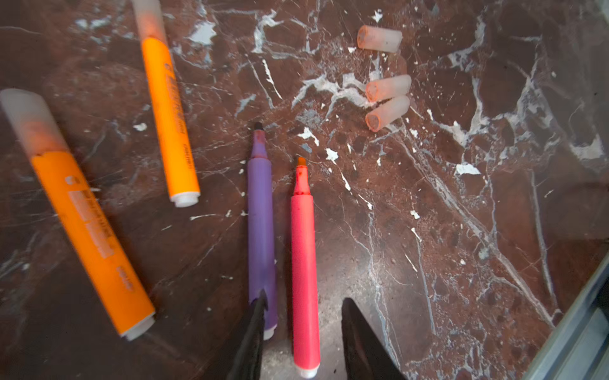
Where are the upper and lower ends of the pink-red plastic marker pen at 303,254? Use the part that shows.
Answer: 299,157 and 308,378
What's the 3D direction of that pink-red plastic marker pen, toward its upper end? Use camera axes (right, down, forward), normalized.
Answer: x=-0.04, y=-0.98, z=0.17
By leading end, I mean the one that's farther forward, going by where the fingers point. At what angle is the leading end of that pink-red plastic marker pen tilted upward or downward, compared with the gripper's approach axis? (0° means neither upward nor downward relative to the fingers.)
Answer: 53° up
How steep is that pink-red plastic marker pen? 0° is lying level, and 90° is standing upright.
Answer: 1°
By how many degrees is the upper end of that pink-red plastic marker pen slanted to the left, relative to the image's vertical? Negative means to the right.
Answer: 2
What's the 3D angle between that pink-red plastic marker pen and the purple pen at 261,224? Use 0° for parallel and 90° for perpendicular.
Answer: 1°
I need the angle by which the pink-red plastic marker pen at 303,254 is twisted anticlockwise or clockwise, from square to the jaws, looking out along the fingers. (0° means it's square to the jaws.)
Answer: 3° anticlockwise
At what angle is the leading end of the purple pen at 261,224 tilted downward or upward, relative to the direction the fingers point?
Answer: 53° up
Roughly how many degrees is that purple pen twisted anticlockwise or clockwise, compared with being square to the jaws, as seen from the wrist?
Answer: 4° anticlockwise
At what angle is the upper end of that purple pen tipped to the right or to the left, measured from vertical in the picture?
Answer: 2° left
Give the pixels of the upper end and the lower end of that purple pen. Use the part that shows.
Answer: 258,122 and 265,340
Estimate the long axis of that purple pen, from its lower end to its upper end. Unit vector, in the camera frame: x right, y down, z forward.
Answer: x=-0.07, y=-0.98, z=0.17
